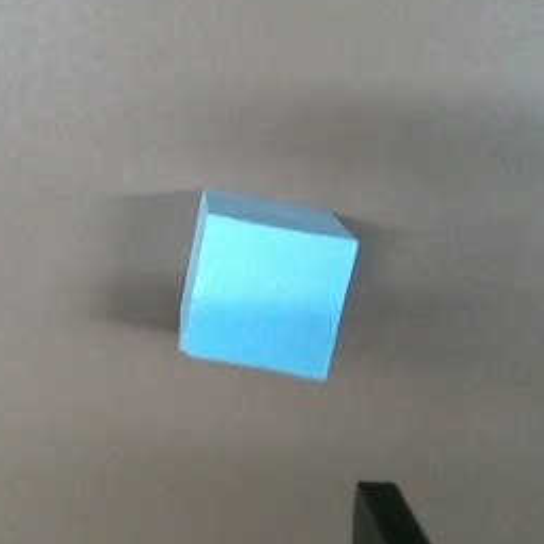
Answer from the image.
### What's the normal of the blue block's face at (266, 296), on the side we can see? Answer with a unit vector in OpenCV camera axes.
x=0.13, y=0.26, z=-0.96

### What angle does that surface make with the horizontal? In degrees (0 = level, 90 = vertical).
1 degree

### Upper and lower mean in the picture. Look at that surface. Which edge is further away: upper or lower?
lower

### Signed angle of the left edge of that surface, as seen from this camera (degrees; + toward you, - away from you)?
7

